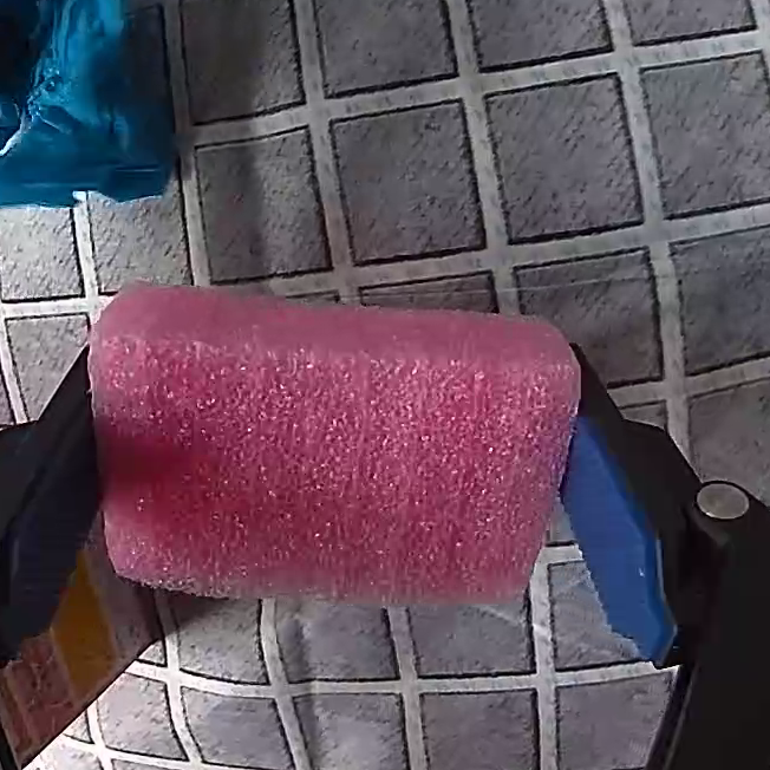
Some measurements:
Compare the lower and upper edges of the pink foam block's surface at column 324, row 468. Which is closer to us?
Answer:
The upper edge.
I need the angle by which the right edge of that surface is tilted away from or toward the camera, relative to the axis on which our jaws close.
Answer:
2° toward the camera.
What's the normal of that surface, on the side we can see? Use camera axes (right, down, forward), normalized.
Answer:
[0.03, 0.37, -0.93]
